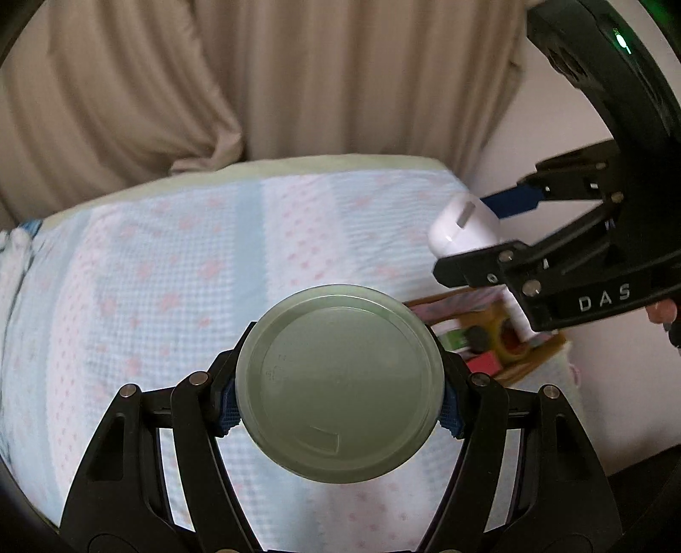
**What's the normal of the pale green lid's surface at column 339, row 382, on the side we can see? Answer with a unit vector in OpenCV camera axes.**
(0.02, -0.38, -0.93)

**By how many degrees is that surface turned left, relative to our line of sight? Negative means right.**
-1

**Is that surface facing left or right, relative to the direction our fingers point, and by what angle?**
0°

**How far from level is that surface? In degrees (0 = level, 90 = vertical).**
13°

